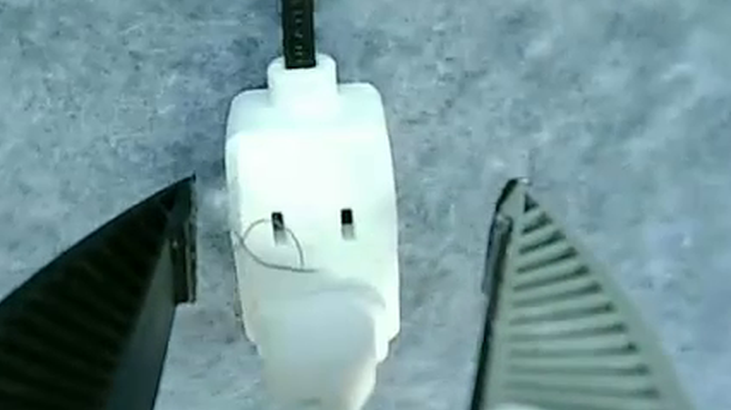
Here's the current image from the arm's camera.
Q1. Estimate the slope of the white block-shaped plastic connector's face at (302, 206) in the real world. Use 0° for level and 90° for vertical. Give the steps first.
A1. Normal (right, down, forward): [0.09, 0.30, -0.95]
Up: [0.10, 0.61, -0.78]
Result: 20 degrees

